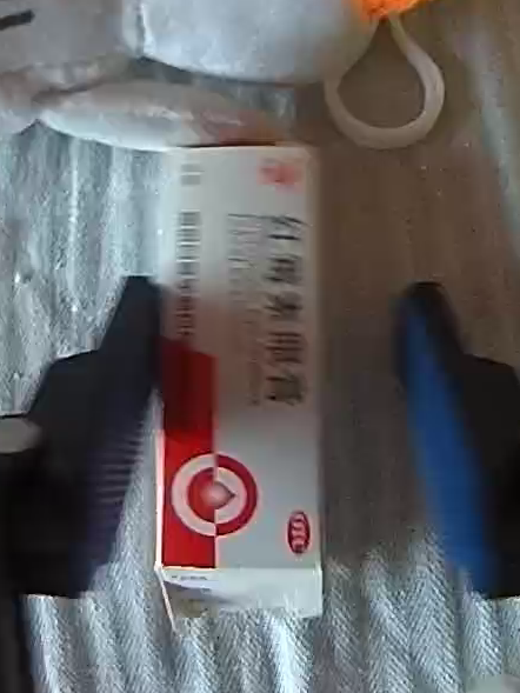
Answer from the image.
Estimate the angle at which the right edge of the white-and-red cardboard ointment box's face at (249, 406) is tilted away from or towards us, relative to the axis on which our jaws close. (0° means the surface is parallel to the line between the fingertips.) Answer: Away from us by 2 degrees
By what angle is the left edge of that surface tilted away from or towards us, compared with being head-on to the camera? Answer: Towards us by 1 degree
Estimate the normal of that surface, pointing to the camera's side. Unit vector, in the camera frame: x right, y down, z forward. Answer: [0.03, -0.21, -0.98]
